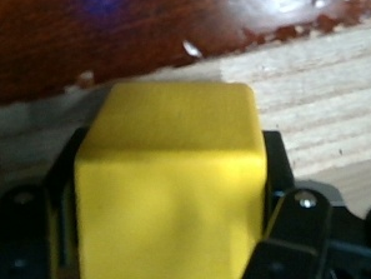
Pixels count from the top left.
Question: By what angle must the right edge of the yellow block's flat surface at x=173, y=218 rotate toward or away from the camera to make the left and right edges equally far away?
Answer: Turn it away from the camera by 5°

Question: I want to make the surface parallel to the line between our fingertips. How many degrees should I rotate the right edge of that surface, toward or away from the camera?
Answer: 0°

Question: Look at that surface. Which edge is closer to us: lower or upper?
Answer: Upper

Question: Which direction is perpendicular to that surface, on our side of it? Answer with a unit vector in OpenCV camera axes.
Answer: x=-0.05, y=0.40, z=-0.91

